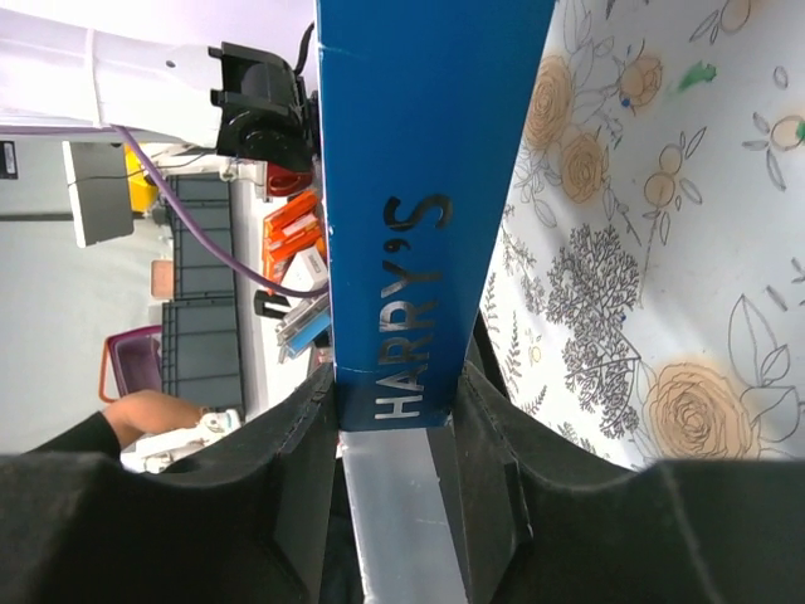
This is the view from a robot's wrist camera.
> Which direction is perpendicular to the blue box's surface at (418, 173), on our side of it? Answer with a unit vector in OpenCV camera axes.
(0.11, 0.70, -0.71)
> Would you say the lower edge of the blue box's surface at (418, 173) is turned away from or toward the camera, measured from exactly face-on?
Away
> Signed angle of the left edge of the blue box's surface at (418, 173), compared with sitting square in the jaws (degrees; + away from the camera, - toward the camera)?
-7
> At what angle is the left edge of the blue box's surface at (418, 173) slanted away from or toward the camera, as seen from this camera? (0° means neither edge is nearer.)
9° toward
